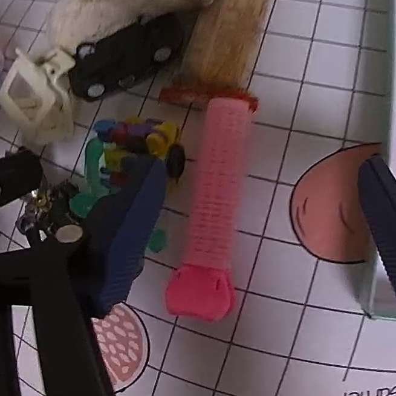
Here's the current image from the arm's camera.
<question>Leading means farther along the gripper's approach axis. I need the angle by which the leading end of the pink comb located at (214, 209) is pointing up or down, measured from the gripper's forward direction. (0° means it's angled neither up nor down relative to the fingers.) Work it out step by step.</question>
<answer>Ends: upper (231, 97); lower (200, 319)
Axis, lower to upper (right, down, forward): [0.16, -0.97, 0.18]
Fingers: [0.14, -0.58, 0.80]
Result: Up by 42 deg.</answer>
